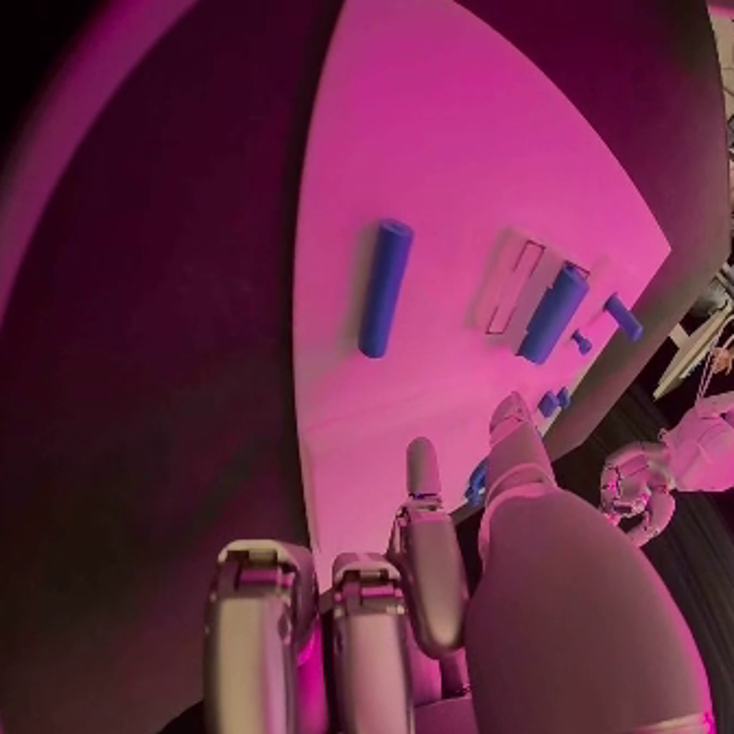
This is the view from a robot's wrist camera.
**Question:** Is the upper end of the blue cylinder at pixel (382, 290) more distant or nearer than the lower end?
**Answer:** nearer

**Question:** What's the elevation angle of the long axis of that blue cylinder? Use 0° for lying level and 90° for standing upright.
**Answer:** 1 degree

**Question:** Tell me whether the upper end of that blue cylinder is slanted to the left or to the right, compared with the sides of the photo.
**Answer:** to the right

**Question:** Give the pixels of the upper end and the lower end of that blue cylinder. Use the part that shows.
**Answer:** (398, 222) and (370, 357)

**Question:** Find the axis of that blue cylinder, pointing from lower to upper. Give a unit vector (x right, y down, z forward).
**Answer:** (0.14, -0.79, -0.60)

